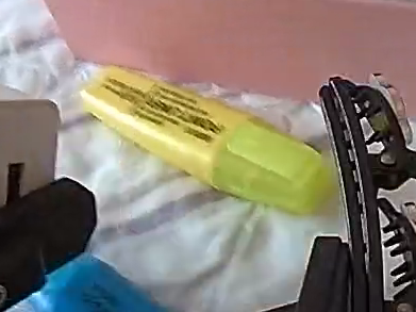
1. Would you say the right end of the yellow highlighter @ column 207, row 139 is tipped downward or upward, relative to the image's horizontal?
Down.
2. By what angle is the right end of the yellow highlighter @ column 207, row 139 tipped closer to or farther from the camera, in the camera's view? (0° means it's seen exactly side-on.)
Closer by 42°.
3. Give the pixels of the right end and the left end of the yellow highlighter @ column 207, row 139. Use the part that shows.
column 330, row 195 and column 86, row 80
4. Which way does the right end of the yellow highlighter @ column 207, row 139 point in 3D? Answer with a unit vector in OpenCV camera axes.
(0.69, 0.33, -0.64)
